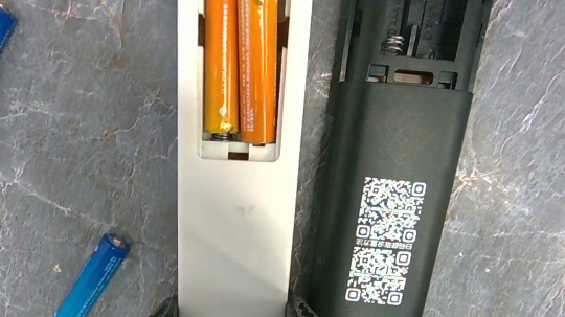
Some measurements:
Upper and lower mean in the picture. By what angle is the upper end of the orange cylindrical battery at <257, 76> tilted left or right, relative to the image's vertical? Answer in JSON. {"direction": "right", "degrees": 1}
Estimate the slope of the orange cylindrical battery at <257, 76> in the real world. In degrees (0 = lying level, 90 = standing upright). 2°
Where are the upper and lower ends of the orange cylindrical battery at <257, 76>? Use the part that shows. <258, 0> and <255, 143>
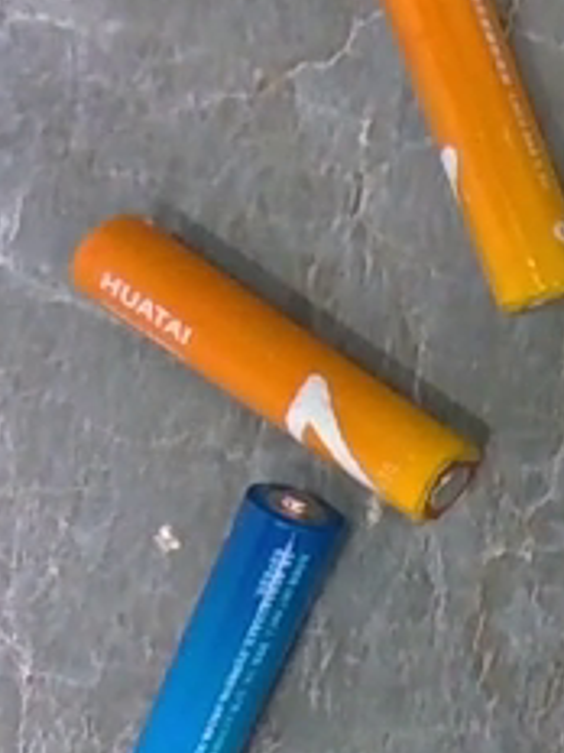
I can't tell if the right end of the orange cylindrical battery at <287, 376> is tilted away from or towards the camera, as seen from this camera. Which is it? towards
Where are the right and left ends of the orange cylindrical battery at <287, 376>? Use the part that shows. <458, 495> and <87, 236>
